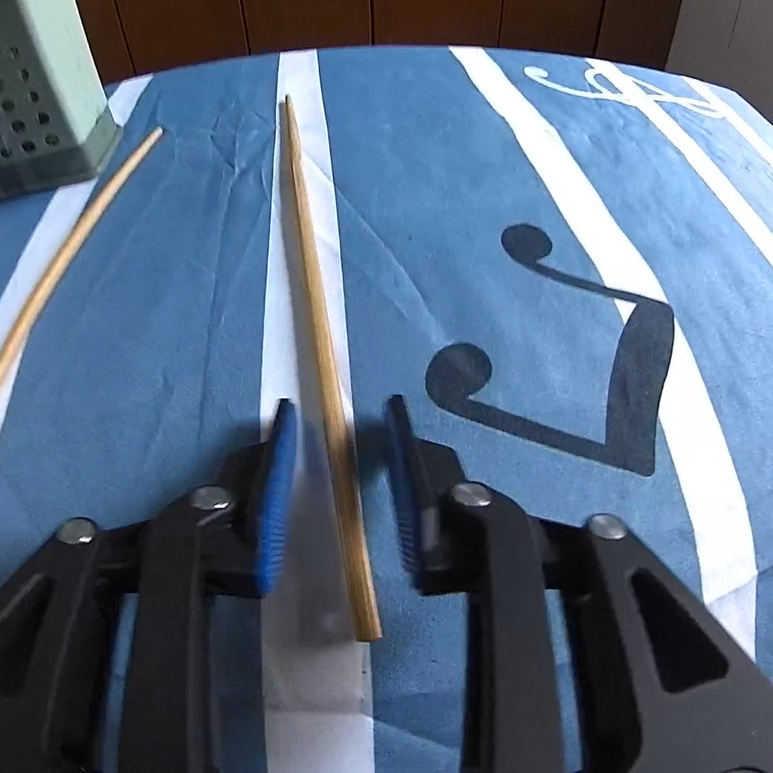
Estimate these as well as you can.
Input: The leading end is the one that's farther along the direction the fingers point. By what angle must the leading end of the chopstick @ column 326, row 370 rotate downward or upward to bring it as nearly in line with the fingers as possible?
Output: turn it down by 36 degrees
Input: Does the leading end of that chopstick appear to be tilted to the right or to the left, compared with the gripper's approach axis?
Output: left
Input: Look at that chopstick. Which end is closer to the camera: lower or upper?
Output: lower
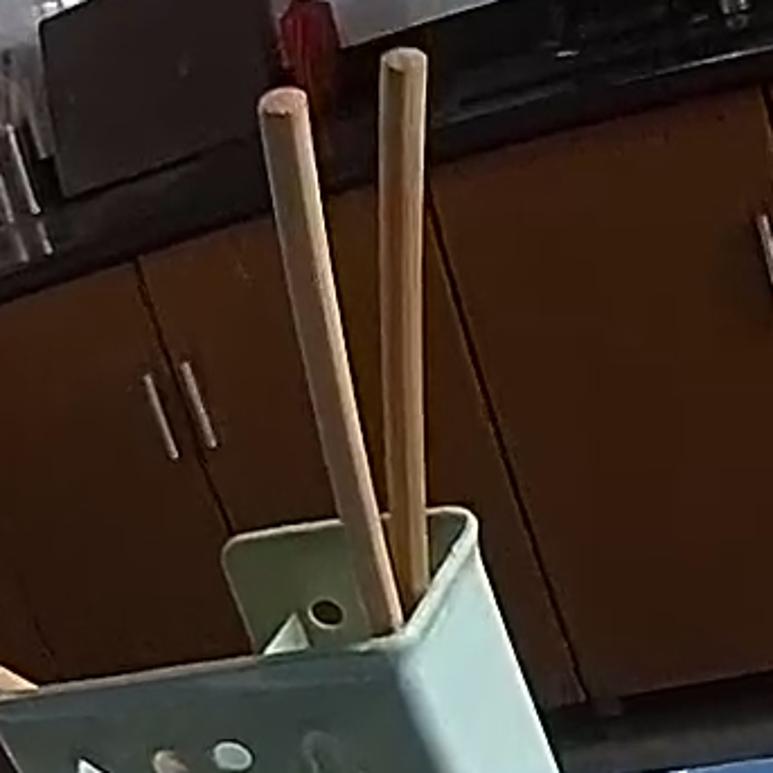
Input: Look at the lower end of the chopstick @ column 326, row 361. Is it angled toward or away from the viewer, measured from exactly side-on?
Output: away
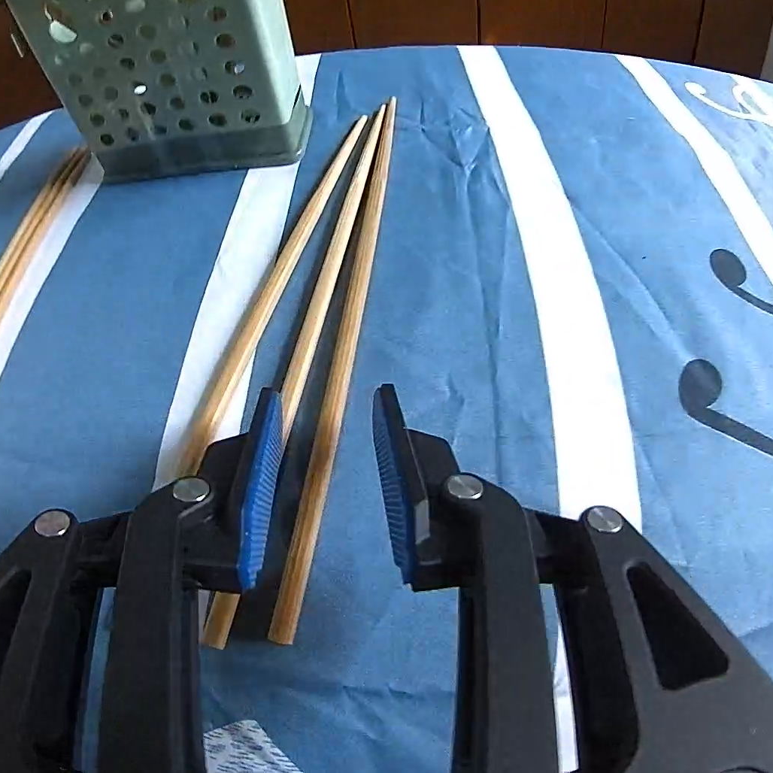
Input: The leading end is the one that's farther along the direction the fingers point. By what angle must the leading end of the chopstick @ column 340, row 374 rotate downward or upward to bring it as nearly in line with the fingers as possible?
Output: turn it down by 38 degrees
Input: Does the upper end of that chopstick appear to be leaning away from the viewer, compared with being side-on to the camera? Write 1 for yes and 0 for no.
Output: 1
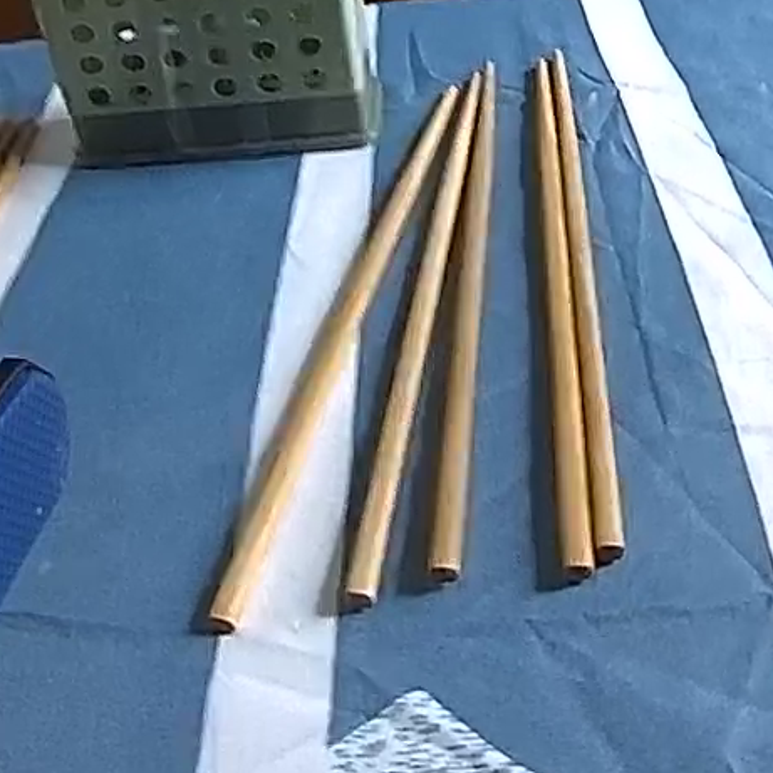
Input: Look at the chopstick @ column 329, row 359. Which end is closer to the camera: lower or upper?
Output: lower
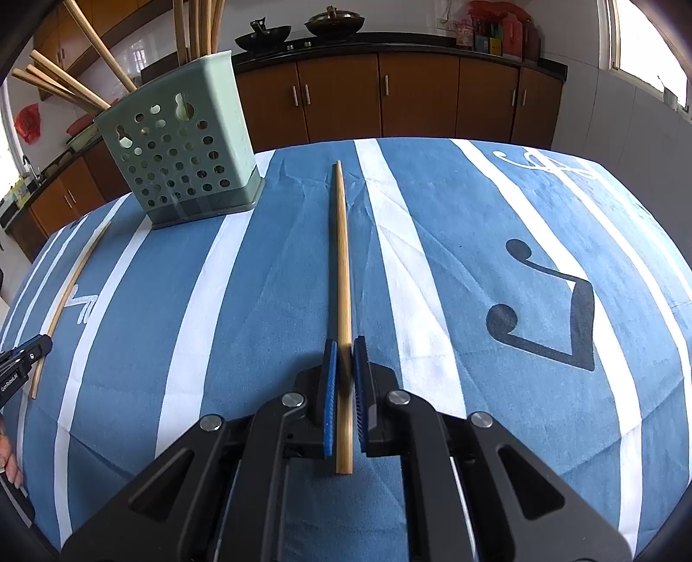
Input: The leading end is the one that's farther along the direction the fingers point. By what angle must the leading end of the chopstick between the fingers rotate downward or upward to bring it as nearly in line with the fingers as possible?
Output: turn it down by 35 degrees
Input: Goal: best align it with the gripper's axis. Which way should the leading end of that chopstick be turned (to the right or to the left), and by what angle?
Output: turn it right by 2 degrees
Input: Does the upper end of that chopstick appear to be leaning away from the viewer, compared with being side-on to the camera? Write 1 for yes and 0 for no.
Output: 1
